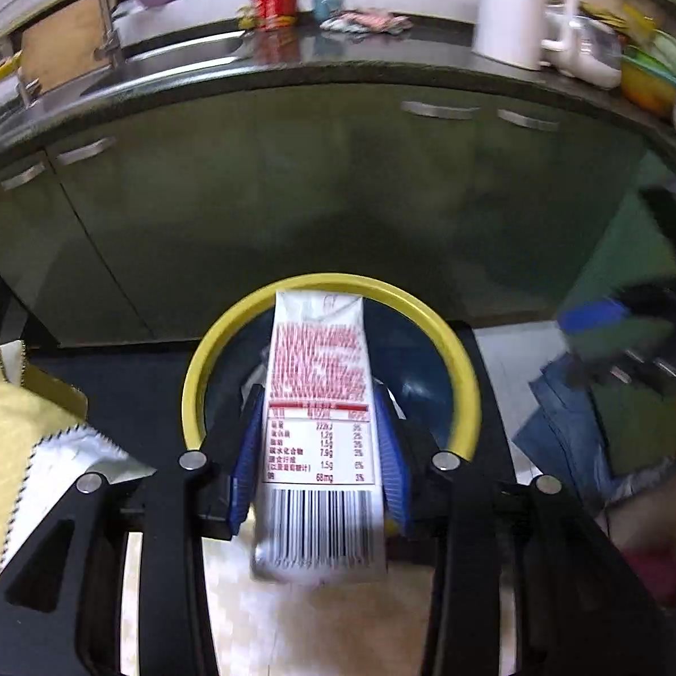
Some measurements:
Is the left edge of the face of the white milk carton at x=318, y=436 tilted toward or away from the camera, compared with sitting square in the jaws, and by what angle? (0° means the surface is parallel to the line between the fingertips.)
5 degrees toward
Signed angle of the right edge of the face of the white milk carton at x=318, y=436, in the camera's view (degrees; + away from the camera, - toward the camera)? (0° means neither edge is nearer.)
7
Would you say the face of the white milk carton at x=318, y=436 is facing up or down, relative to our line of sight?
Up
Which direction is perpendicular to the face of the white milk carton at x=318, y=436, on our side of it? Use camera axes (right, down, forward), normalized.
x=0.15, y=-0.65, z=-0.75
